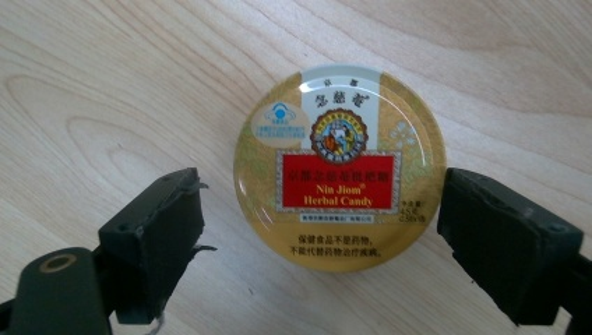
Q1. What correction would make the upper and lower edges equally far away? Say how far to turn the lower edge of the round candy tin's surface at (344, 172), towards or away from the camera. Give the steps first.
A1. Normal (right, down, forward): (-0.03, 0.12, -0.99)
Result: turn it 8 degrees towards the camera

